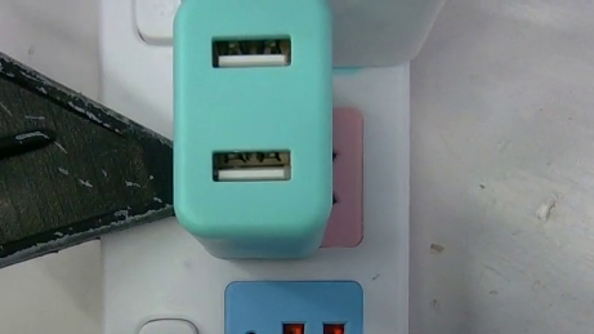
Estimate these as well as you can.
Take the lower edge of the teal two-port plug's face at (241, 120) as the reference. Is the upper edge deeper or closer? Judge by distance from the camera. deeper
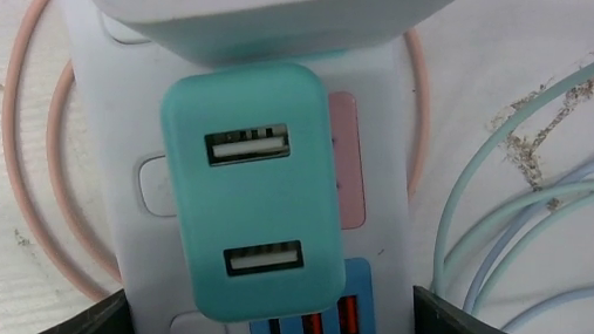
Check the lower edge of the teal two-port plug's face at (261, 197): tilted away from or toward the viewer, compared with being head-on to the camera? away
